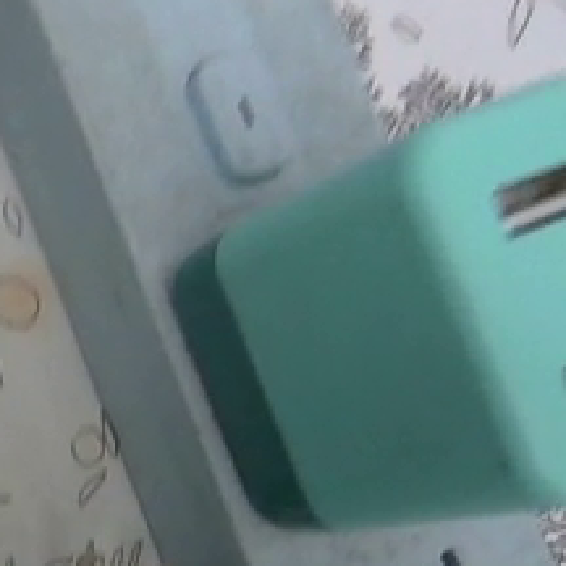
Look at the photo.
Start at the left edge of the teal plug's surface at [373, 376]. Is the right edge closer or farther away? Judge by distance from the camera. closer
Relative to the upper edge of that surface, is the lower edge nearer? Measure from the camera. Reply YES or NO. NO
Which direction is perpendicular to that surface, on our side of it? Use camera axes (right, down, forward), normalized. (-0.74, 0.28, -0.62)
